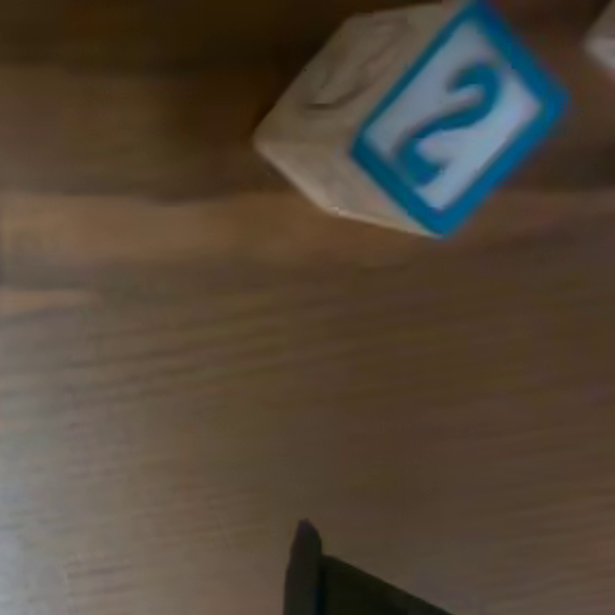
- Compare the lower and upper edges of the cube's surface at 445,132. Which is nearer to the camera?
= The upper edge.
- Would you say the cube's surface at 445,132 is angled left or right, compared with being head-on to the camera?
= Right.
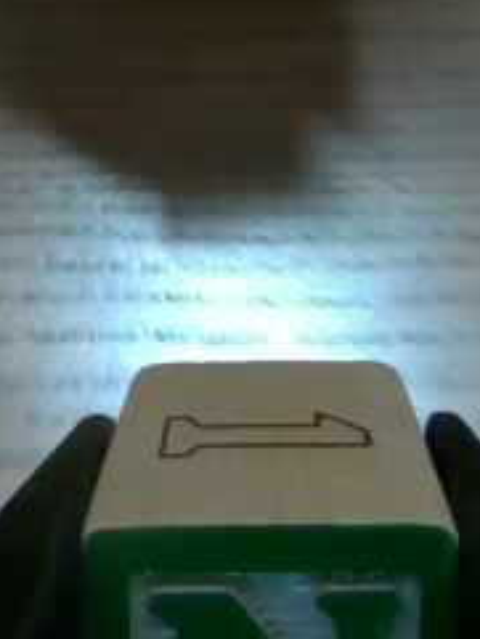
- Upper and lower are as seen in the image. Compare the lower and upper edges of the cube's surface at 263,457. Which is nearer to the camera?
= The lower edge.
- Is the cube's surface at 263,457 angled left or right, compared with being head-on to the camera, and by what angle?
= 6° left.
